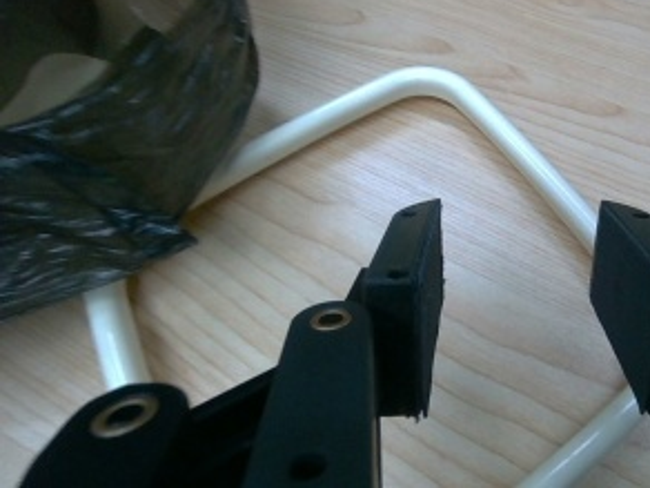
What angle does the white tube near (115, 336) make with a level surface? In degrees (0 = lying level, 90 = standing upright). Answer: 4 degrees
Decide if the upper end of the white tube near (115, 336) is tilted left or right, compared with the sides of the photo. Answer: left
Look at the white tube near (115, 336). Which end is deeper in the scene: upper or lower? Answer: upper
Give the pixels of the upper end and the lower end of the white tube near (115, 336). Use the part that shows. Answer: (101, 287) and (130, 386)
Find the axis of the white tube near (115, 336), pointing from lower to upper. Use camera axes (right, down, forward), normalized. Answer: x=-0.40, y=-0.80, z=0.45
